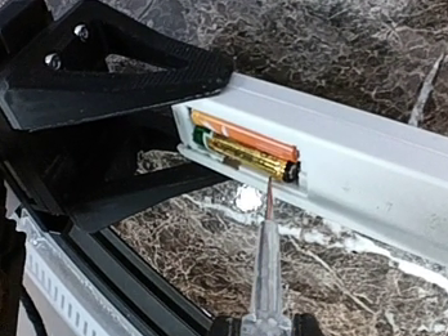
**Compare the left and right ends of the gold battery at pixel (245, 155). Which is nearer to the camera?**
Right.

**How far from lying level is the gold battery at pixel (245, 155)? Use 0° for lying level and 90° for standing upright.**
0 degrees.

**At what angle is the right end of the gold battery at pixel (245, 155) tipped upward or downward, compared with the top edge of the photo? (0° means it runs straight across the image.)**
23 degrees down.

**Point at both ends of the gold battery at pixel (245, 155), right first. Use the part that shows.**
(297, 176) and (193, 133)

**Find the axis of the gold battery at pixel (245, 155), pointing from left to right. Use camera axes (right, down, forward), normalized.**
[0.77, 0.35, -0.53]

